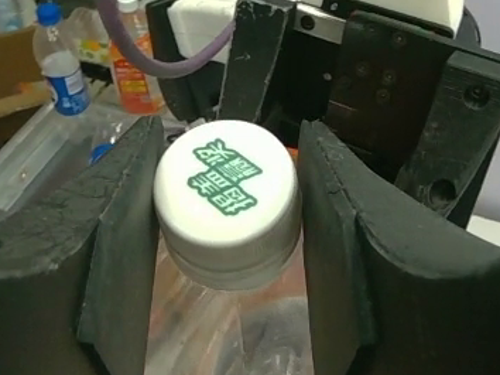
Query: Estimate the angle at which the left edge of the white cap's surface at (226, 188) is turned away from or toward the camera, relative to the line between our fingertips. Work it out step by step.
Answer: Normal (right, down, forward): (-0.06, -0.40, -0.91)
Line between the fingertips: (1.00, 0.00, 0.02)
Result: 4 degrees away from the camera.
